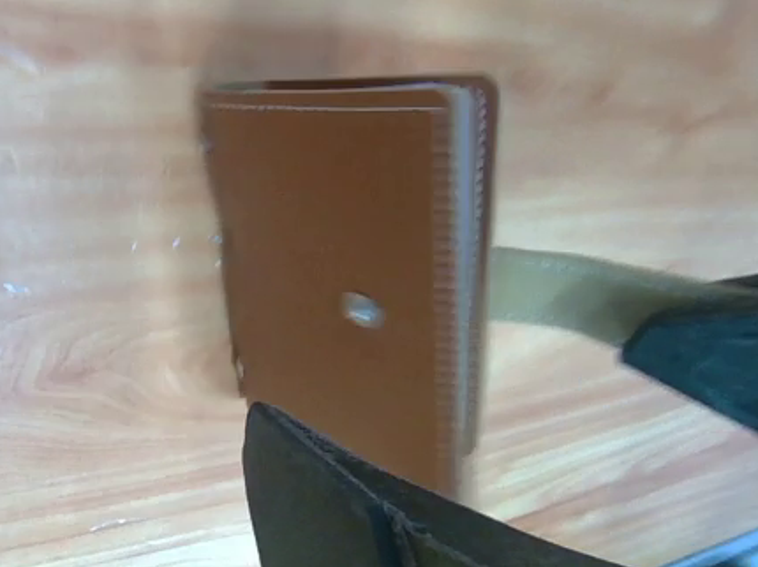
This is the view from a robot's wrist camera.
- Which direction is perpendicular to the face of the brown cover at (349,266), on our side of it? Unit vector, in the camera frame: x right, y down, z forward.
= x=-0.63, y=0.31, z=-0.71
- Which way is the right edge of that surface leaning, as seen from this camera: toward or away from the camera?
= toward
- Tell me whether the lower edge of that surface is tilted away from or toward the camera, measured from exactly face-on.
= away
